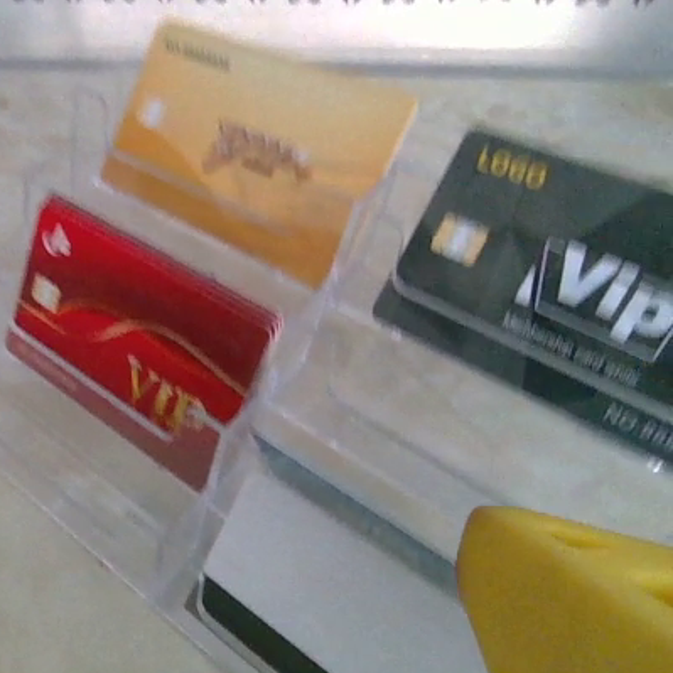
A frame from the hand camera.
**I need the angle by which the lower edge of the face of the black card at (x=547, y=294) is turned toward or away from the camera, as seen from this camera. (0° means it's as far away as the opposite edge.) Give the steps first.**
Normal (right, down, forward): [-0.24, -0.02, -0.97]
Result: Toward by 4°

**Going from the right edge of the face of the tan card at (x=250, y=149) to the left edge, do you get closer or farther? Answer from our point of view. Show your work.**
Normal (right, down, forward): [-0.26, 0.03, -0.97]
Result: Farther

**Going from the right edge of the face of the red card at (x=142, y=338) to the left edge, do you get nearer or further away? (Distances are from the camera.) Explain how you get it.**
Normal (right, down, forward): [-0.33, 0.19, -0.92]
Result: Further away

